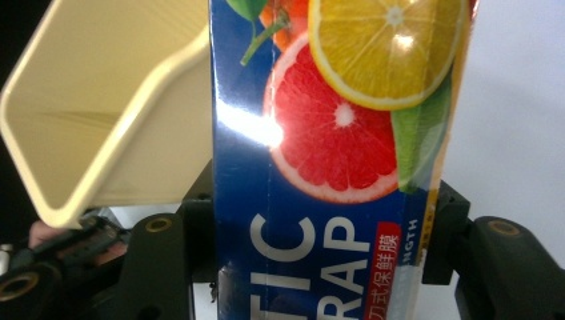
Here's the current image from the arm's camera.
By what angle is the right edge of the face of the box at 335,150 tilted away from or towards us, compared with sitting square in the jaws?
6° towards
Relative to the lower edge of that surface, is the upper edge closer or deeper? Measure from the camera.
closer
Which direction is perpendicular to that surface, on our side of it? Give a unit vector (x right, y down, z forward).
(-0.10, 0.28, -0.96)
